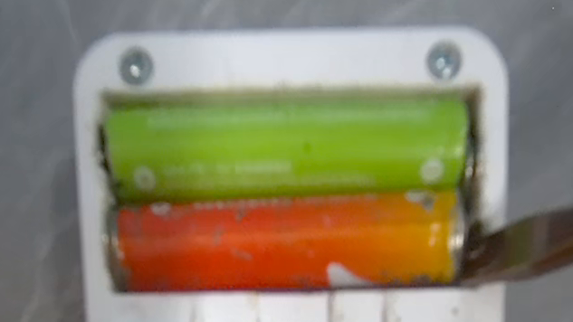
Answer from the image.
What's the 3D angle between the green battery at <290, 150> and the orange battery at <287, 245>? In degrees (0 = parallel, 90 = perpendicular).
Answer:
3°
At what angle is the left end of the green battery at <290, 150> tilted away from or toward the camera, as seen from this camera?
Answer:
0°
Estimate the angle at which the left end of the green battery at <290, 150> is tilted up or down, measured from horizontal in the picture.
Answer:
down by 4°
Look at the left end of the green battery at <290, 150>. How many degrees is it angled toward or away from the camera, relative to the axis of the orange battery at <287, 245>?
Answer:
toward the camera by 2°
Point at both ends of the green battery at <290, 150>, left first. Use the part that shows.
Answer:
<106, 161> and <473, 138>
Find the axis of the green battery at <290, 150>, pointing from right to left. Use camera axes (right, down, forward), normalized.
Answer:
x=-1.00, y=0.06, z=0.01
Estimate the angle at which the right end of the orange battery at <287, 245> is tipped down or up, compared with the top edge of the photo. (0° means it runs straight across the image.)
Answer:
up by 1°
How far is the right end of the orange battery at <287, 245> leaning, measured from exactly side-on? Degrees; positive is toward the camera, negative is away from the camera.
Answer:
3
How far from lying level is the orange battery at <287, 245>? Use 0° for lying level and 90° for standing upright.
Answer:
9°
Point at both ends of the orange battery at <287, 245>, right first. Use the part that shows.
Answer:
<463, 242> and <107, 249>
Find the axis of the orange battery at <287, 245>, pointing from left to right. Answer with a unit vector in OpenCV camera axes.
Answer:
x=1.00, y=-0.03, z=-0.04
